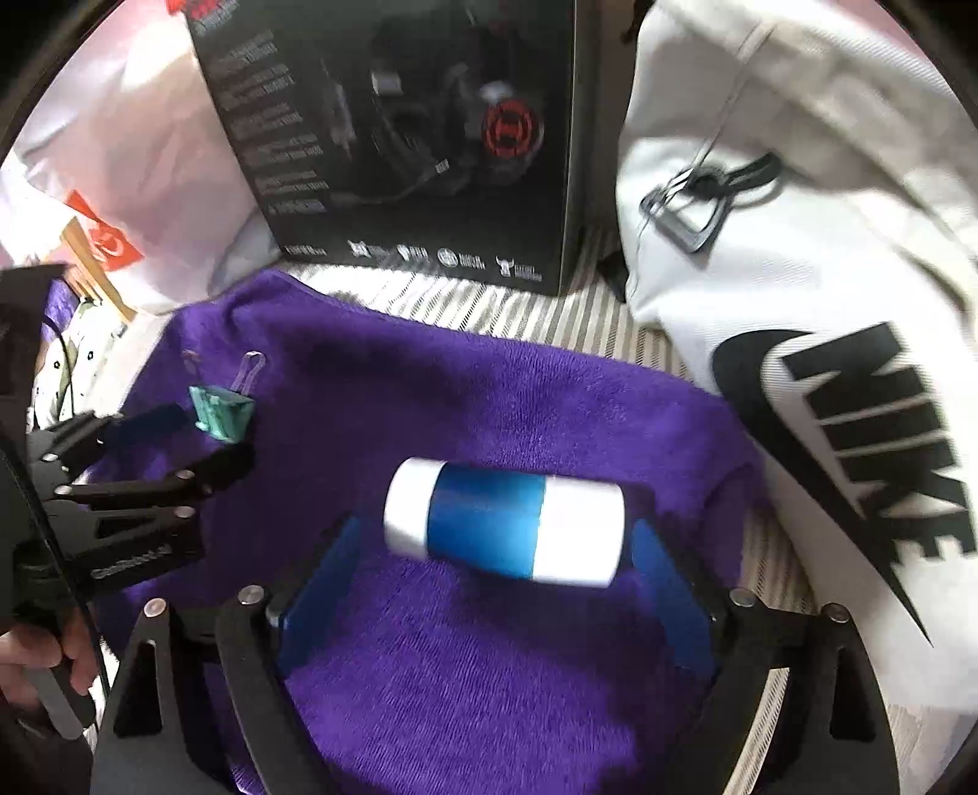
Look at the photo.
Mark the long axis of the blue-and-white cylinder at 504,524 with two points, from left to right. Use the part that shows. 387,497 and 623,543
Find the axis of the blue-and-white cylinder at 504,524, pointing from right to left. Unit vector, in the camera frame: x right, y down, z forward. [-0.97, -0.15, 0.17]
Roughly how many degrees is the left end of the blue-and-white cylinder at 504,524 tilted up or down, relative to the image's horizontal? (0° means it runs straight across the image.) up by 11°
